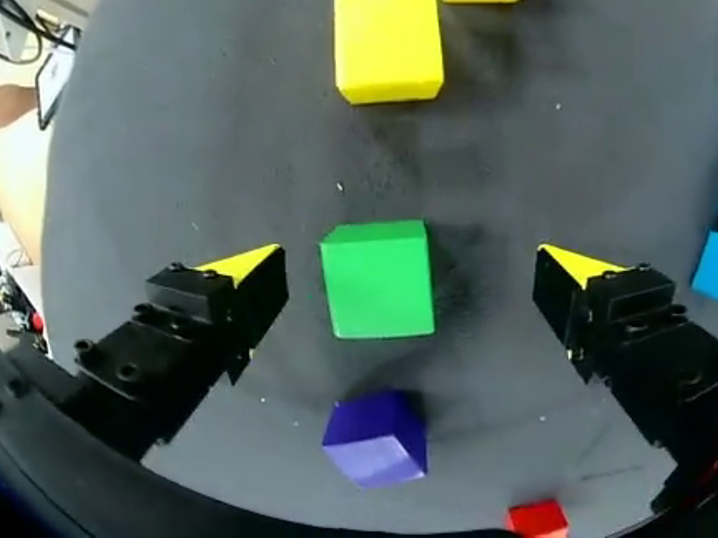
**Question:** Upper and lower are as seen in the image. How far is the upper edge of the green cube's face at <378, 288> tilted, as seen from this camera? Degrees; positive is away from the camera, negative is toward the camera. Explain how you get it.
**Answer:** Normal (right, down, forward): [-0.15, 0.31, -0.94]
Result: -21

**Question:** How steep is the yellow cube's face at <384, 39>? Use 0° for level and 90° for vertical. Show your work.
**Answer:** Normal (right, down, forward): [-0.14, 0.32, -0.94]
Up: [-0.14, 0.31, -0.94]
Result: 1 deg

